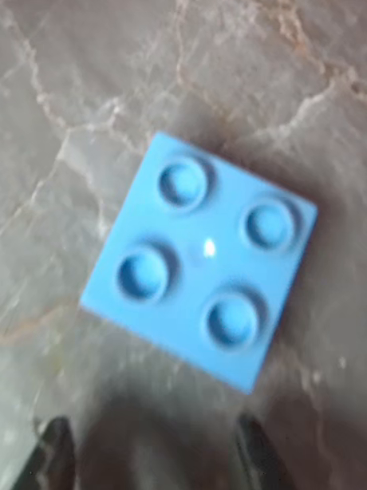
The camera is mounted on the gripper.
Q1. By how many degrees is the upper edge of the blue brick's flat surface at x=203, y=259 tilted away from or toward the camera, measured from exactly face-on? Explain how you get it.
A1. Normal (right, down, forward): x=0.05, y=-0.06, z=-1.00
Result: 2 degrees away from the camera

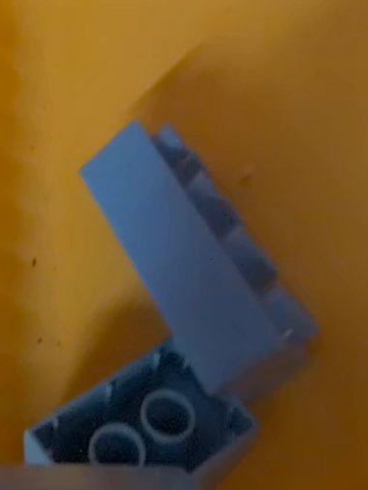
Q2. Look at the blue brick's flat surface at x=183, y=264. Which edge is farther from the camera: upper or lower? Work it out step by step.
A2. Normal (right, down, forward): x=-0.35, y=-0.26, z=-0.90
Result: the upper edge

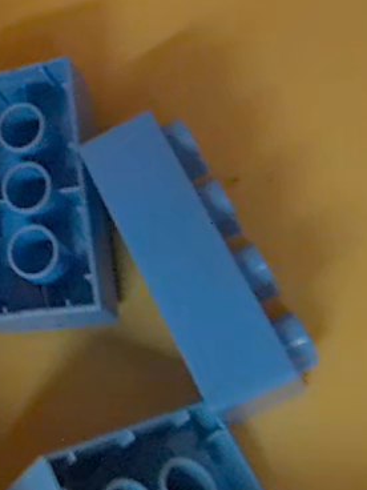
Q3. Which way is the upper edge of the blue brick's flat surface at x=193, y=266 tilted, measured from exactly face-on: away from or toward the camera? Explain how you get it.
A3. Normal (right, down, forward): x=-0.14, y=-0.22, z=-0.96
Result: away from the camera

